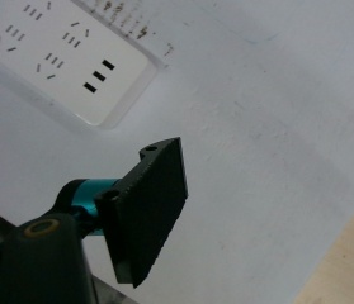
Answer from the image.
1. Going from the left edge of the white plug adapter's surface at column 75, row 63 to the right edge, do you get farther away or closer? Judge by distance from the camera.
closer
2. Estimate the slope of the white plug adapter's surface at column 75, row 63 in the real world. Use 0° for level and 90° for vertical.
1°
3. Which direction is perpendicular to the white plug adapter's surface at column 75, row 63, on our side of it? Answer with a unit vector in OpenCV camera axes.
[-0.20, -0.01, -0.98]
